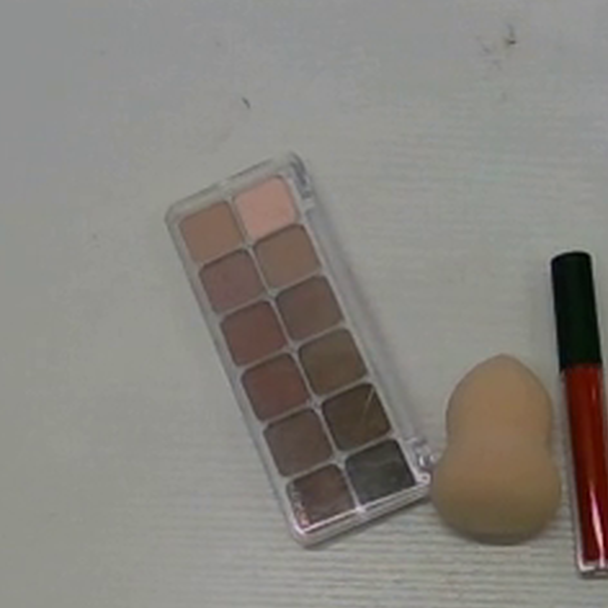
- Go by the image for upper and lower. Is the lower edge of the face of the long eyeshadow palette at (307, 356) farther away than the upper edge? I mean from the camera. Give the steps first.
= Normal (right, down, forward): x=-0.18, y=-0.38, z=-0.91
Result: No.
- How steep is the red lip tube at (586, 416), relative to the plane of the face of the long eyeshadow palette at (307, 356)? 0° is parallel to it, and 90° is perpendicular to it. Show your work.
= Ends: upper (569, 253); lower (603, 576)
Axis, lower to upper (right, down, forward): x=-0.06, y=-0.93, z=0.35
Other normal: x=-0.18, y=-0.38, z=-0.91
Result: 2 degrees.
